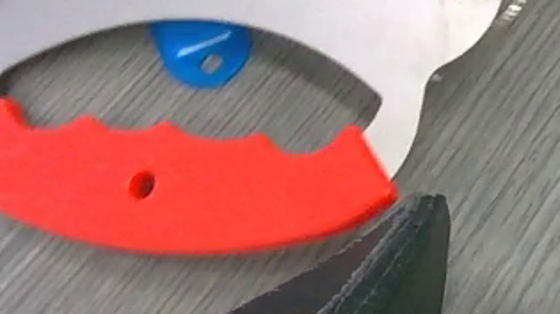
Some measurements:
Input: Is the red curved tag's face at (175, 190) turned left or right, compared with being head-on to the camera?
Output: Left.
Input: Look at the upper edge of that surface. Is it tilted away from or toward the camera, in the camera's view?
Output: Away.
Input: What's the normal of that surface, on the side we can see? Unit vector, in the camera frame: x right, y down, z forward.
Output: [-0.50, -0.22, -0.84]
